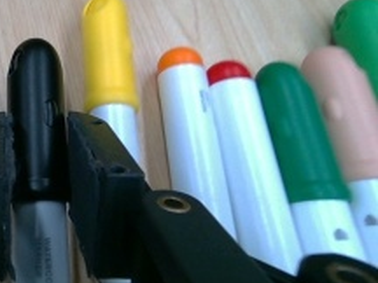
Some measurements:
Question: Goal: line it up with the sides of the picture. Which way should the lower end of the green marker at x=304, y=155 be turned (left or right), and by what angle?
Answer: Turn it left by 18 degrees

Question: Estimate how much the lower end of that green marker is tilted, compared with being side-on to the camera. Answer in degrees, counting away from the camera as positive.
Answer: -16

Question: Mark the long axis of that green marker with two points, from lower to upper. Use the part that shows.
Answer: x=338, y=259 and x=274, y=62

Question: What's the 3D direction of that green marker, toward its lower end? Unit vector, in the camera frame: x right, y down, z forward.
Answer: (0.15, 0.93, -0.33)

